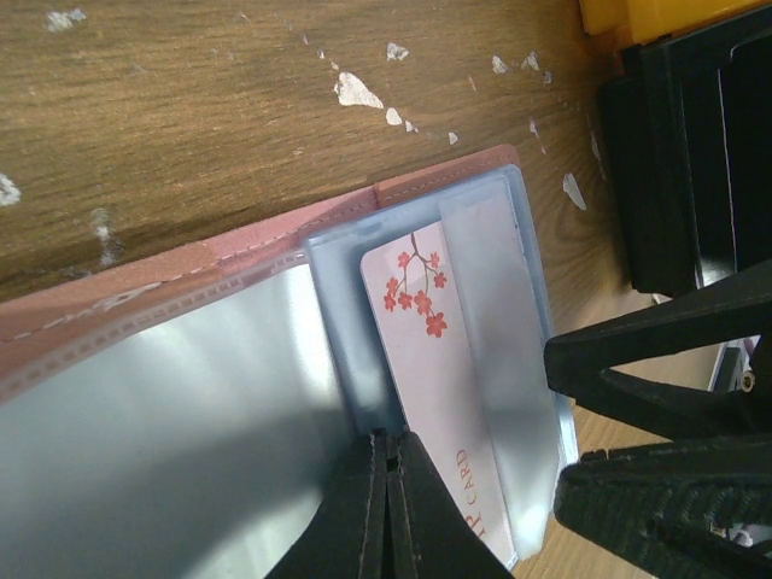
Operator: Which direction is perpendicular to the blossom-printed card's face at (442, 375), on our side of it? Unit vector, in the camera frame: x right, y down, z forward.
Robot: (0.67, -0.02, -0.74)
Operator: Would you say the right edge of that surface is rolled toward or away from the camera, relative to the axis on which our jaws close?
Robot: Away.
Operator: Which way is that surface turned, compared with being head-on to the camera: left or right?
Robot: Right.
